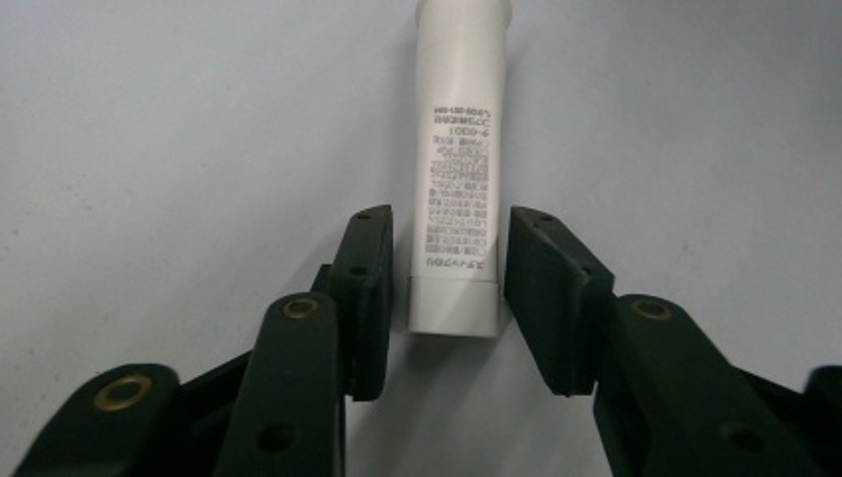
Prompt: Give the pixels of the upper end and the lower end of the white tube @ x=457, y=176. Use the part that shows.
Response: x=468, y=0 and x=446, y=334

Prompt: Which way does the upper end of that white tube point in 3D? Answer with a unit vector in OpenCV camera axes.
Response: [0.08, -0.97, 0.25]

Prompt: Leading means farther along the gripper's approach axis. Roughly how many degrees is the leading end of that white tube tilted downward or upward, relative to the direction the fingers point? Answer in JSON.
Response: {"direction": "up", "degrees": 58}

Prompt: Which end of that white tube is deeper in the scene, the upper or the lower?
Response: upper

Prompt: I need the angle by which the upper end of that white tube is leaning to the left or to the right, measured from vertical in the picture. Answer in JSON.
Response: {"direction": "right", "degrees": 4}

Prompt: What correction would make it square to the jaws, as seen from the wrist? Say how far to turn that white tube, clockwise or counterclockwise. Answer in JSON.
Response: {"turn": "CCW", "degrees": 6}

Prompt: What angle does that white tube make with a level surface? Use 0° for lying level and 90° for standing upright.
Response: 2°

